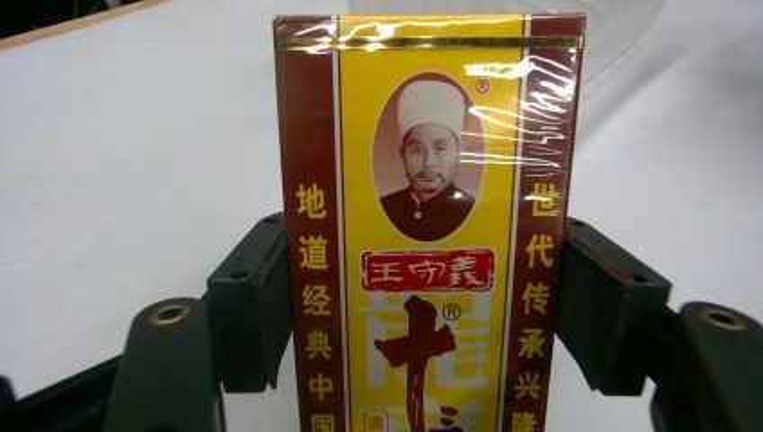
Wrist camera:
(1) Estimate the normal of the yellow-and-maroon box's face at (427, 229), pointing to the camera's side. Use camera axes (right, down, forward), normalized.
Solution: x=0.00, y=0.18, z=-0.98
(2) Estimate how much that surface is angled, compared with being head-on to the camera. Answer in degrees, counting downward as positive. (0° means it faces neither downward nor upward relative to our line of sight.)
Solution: 13
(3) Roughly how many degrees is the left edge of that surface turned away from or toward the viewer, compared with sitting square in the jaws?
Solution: 0°.
